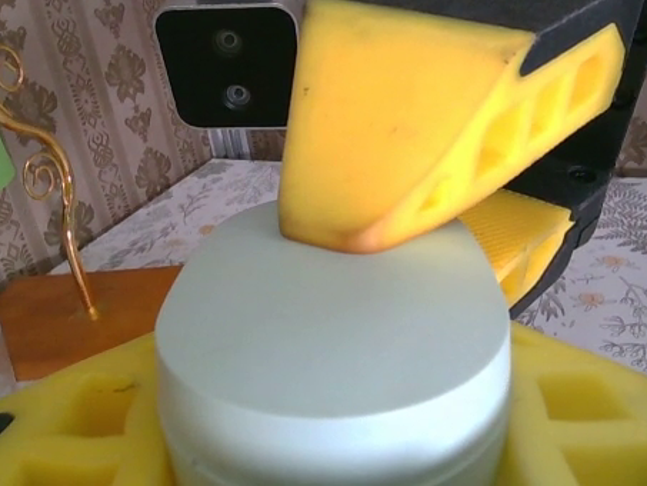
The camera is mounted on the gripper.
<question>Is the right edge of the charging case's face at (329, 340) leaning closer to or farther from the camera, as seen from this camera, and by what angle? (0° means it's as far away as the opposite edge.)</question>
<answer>2 deg closer</answer>
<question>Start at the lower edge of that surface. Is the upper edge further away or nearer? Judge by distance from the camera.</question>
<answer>further away</answer>
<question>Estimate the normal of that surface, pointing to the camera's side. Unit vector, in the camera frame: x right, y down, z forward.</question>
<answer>[-0.02, -0.84, -0.54]</answer>
